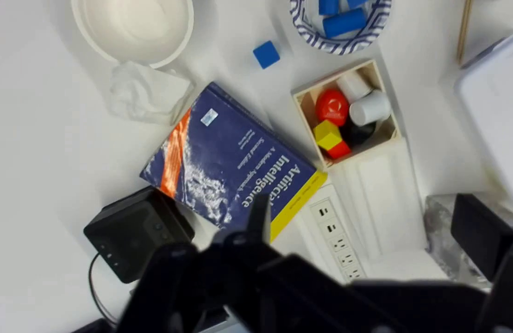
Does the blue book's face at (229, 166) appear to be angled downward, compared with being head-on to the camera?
Yes.
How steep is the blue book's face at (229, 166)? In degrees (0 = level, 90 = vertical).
4 degrees.
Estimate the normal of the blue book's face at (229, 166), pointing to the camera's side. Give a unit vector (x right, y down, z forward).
[-0.01, 0.25, -0.97]
